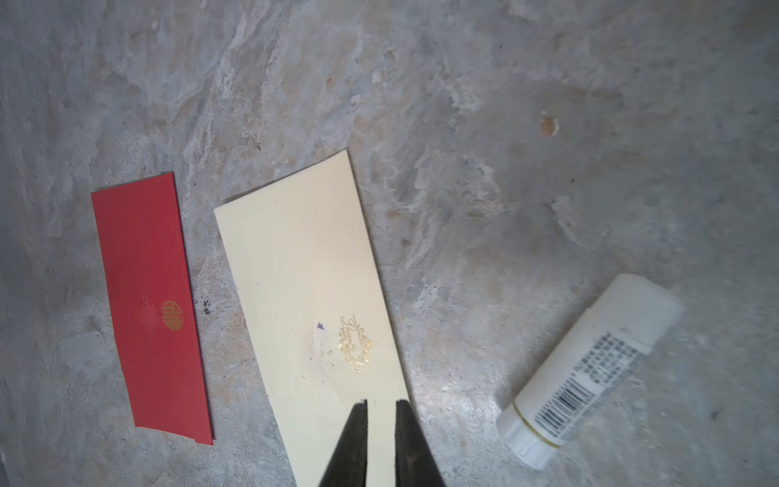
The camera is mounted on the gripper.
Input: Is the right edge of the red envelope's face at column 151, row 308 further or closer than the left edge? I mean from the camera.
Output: Closer.
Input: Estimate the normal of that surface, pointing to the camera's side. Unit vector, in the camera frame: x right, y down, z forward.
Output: (-0.31, 0.07, -0.95)
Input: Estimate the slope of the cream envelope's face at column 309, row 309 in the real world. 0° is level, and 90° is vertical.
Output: 1°.
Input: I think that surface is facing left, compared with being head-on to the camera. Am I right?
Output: Yes.
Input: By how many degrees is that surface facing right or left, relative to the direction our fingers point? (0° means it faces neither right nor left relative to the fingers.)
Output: 23° left.
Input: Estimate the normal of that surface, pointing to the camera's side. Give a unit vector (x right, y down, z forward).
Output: (-0.32, 0.07, -0.94)
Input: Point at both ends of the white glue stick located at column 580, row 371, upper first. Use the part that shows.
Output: column 658, row 285 and column 510, row 449
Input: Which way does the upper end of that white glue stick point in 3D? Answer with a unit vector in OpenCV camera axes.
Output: (0.48, -0.85, -0.22)
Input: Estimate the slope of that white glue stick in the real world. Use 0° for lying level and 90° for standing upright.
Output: 0°.
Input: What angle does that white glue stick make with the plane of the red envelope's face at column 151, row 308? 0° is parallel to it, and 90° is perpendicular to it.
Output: 0°.
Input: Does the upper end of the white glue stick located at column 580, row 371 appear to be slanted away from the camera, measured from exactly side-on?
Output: No.
